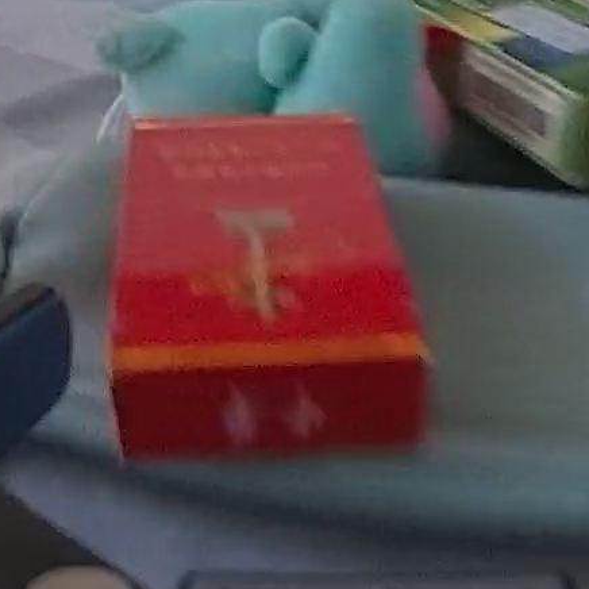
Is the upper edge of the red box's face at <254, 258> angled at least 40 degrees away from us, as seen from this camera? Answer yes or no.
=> Yes.
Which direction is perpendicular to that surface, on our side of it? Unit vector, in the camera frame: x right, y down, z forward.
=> [-0.02, -0.77, -0.63]
